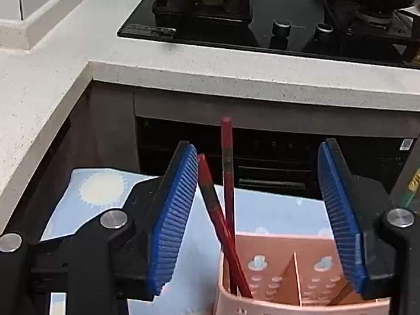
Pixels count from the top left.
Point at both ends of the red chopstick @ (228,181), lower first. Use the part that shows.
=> (231,245) and (226,116)
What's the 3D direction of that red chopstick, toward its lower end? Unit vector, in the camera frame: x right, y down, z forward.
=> (0.04, 0.93, 0.37)
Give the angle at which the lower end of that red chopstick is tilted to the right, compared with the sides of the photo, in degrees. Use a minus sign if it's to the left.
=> 2
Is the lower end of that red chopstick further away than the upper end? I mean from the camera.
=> Yes.
